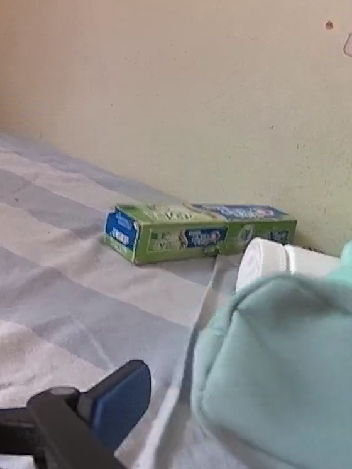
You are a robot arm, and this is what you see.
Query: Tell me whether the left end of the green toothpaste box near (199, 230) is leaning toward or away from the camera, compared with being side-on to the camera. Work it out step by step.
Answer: Ends: left (102, 241); right (296, 220)
Axis, right to left (right, down, forward): [-0.74, 0.08, -0.67]
Result: Toward
